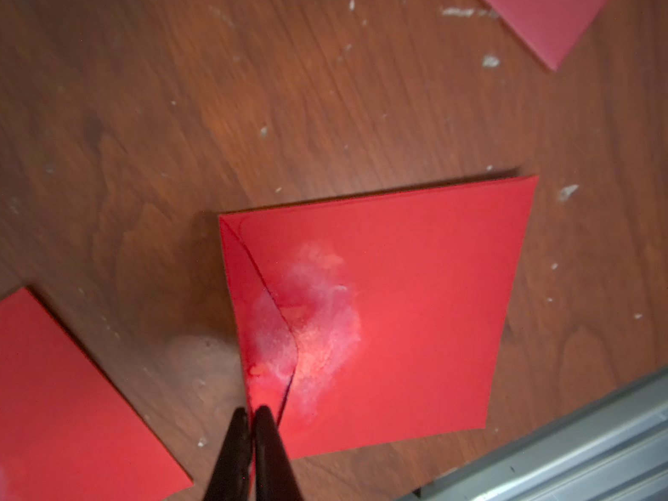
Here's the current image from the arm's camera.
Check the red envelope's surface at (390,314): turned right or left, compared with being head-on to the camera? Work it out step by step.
Normal (right, down, forward): [0.34, 0.30, -0.89]
Result: right

